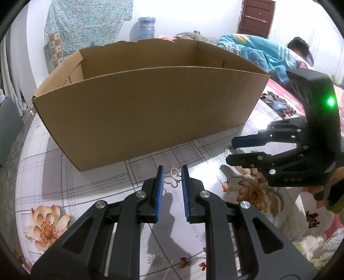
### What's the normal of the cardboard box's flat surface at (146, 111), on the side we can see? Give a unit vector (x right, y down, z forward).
[0.39, 0.76, -0.52]

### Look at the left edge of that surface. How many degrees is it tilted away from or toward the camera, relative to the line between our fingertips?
23° toward

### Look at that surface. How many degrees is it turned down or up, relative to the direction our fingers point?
38° down

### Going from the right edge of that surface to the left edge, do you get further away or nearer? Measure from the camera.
nearer

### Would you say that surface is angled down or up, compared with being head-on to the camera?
down

